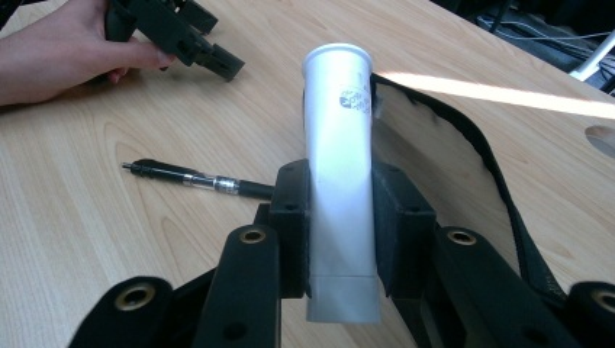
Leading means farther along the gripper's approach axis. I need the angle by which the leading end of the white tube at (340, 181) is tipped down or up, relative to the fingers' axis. 55 degrees up
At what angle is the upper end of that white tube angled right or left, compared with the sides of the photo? 3 degrees left
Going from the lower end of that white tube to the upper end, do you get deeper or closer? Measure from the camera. Deeper
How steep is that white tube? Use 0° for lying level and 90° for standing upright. 20 degrees
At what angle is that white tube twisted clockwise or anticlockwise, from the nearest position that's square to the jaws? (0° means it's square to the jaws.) 2 degrees anticlockwise
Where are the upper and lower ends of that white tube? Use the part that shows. (332, 43) and (347, 322)
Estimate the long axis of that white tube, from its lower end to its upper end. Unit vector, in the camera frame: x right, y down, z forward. [-0.02, -0.96, 0.29]
